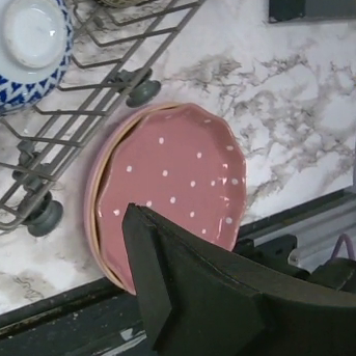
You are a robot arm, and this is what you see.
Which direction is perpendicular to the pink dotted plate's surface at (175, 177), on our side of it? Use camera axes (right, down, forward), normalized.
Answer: (0.71, 0.15, -0.69)
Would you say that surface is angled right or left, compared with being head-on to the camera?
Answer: Right.
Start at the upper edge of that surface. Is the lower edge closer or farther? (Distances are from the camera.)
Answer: Farther.
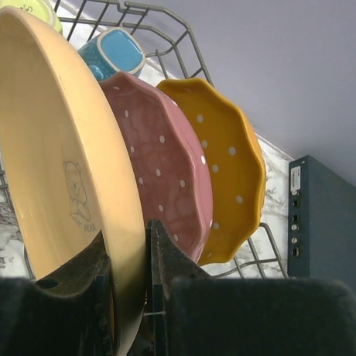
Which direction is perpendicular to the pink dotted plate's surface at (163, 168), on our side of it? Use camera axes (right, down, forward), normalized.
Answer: (-0.80, 0.23, -0.55)
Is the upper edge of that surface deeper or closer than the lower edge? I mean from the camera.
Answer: Closer.
